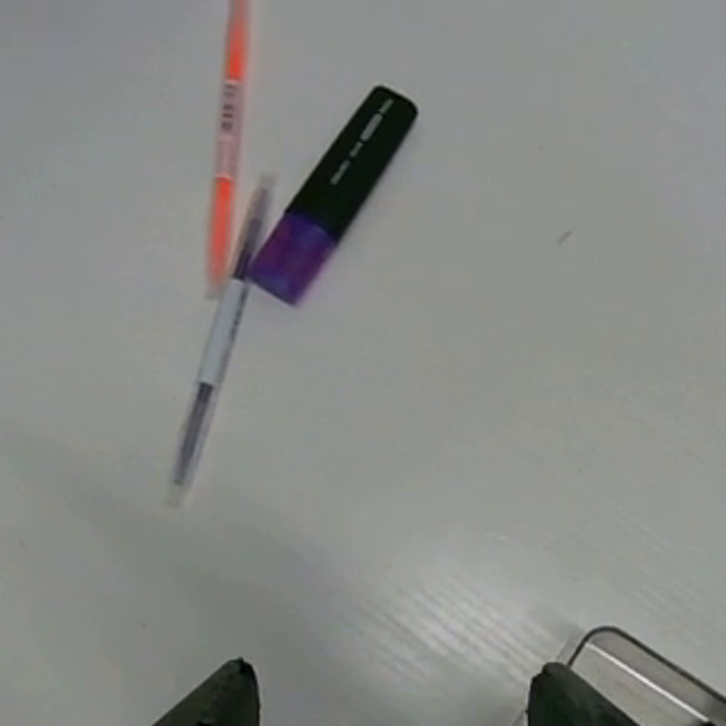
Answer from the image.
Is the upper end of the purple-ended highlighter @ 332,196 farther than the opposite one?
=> Yes
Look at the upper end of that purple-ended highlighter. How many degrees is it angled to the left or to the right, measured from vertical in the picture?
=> 34° to the right
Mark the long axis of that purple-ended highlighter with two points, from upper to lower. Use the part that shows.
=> 401,93 and 268,292
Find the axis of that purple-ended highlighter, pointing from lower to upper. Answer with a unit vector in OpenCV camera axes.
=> x=0.53, y=-0.81, z=0.26
